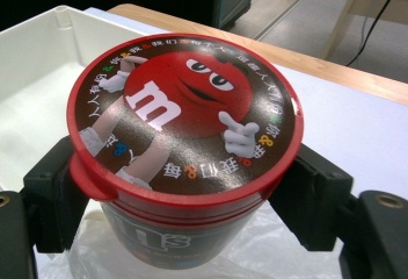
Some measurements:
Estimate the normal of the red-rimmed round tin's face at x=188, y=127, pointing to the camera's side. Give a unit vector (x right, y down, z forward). (0.13, -0.56, -0.82)
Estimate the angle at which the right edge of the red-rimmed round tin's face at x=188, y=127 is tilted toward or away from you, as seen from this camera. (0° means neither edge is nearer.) away from me by 6°
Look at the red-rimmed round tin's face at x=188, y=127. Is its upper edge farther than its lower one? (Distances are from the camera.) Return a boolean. true
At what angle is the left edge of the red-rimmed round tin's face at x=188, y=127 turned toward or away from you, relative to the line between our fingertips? away from me by 1°
